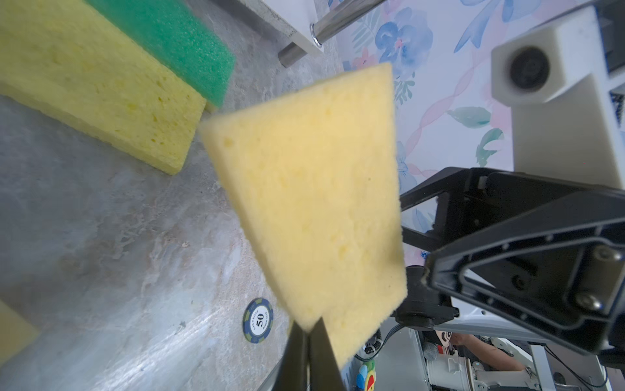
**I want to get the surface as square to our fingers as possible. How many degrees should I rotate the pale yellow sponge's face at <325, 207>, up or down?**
Turn it down by 11 deg.

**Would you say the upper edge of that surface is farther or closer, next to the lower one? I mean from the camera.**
Closer.

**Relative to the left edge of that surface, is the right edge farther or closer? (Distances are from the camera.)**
Farther.

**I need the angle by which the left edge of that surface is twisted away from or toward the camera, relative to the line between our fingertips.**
Toward by 33 deg.

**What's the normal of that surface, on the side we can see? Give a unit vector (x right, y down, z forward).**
[0.57, 0.21, -0.80]

